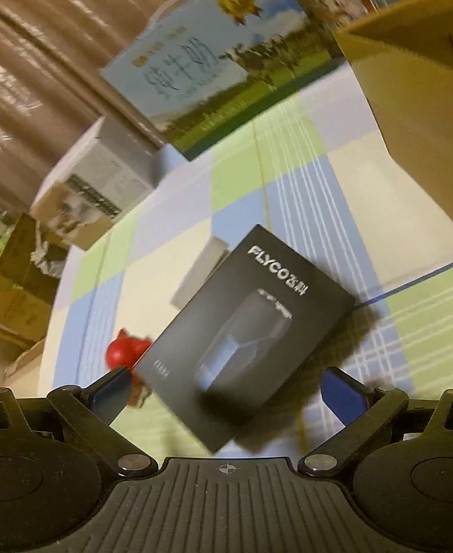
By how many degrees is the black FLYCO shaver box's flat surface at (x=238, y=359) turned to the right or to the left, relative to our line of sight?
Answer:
to the left by 3°
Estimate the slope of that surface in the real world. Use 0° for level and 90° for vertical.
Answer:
43°
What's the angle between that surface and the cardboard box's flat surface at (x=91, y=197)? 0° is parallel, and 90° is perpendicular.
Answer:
50°
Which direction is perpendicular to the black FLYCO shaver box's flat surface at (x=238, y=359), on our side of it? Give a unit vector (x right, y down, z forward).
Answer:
(-0.09, -0.01, -1.00)
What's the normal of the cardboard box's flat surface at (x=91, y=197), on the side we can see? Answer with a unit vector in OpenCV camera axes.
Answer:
(0.22, 0.70, -0.68)
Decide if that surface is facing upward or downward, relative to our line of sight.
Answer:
downward
